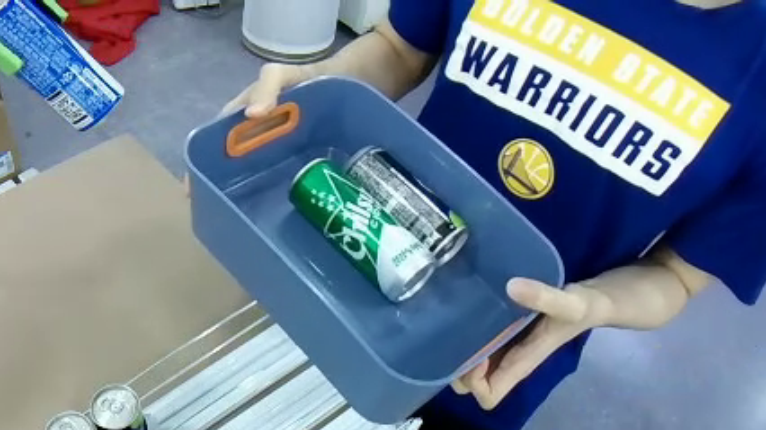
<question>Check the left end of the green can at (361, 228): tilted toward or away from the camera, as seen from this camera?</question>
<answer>away from the camera</answer>
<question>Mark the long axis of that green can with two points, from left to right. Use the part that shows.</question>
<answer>(298, 172) and (421, 286)</answer>
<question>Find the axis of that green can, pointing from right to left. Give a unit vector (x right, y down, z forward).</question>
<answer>(-0.69, -0.64, 0.35)</answer>
